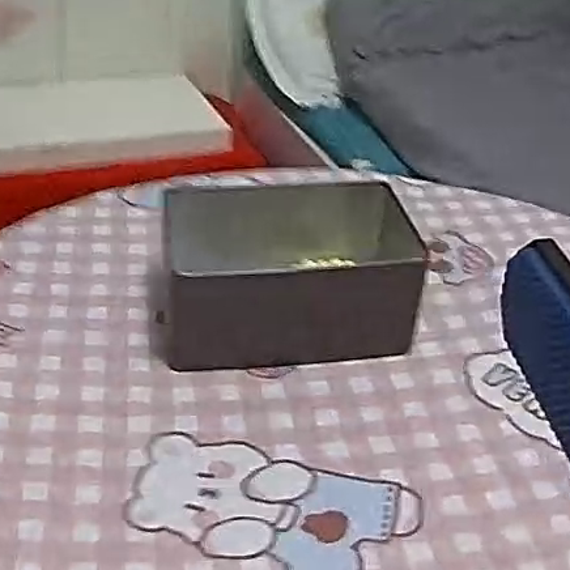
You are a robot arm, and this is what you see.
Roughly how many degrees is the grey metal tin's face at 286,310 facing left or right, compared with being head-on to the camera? 13 degrees right
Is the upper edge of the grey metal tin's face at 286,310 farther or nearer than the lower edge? nearer
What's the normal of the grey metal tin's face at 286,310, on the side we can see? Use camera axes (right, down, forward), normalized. x=0.18, y=0.57, z=-0.80
